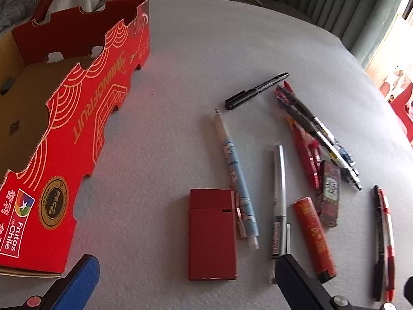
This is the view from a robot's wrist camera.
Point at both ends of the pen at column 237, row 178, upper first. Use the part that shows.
column 214, row 109 and column 256, row 249
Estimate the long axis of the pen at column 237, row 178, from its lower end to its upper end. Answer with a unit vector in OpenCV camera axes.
x=-0.20, y=-0.80, z=0.56
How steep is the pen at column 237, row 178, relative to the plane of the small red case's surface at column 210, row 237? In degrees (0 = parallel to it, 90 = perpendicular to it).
3 deg.
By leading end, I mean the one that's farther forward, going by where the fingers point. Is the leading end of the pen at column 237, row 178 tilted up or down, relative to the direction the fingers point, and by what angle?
Up by 50 deg.
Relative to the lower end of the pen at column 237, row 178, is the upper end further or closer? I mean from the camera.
Further.
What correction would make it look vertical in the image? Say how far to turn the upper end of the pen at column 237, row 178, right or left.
Turn it right by 17 deg.
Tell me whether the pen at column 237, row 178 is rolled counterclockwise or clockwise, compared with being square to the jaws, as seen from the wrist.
Counterclockwise.
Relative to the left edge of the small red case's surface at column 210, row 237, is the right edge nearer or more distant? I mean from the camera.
More distant.
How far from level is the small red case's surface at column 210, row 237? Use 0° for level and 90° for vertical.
2 deg.
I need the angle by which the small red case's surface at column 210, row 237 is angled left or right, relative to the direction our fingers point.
Right by 1 deg.
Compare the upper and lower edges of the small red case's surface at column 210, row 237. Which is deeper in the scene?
The upper edge.
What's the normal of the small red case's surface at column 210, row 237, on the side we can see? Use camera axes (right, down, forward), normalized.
x=0.11, y=-0.55, z=-0.83
